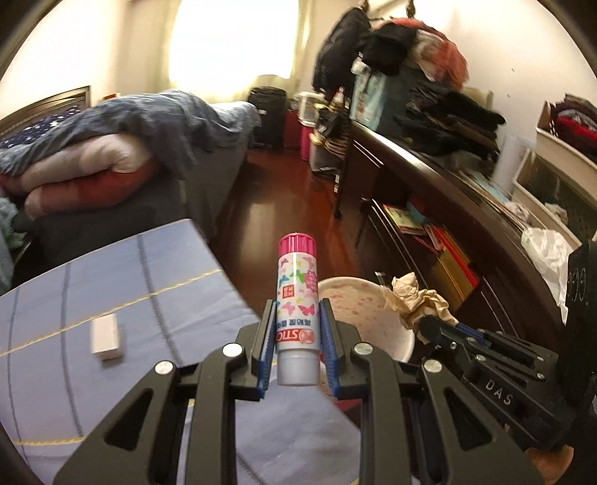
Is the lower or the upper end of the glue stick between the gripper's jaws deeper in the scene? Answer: upper
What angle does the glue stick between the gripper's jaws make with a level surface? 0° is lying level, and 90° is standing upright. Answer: 15 degrees
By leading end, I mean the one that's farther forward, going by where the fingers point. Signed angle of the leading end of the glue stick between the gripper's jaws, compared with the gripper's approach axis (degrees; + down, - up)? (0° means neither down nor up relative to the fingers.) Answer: -38
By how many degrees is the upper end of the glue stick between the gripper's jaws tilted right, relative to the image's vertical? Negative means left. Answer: 0
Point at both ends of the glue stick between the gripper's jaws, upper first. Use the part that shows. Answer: [298, 232] and [297, 386]
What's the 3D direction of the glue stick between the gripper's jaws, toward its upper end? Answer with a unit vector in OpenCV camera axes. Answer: x=0.01, y=-0.79, z=0.62
